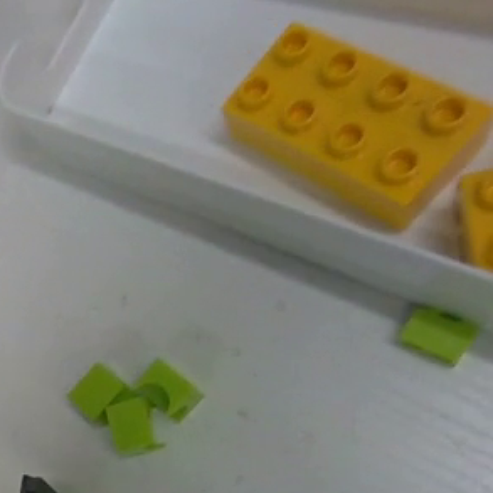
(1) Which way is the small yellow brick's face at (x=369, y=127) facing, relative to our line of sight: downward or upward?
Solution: up
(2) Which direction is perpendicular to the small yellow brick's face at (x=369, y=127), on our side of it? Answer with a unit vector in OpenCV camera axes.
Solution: (-0.17, -0.35, -0.92)
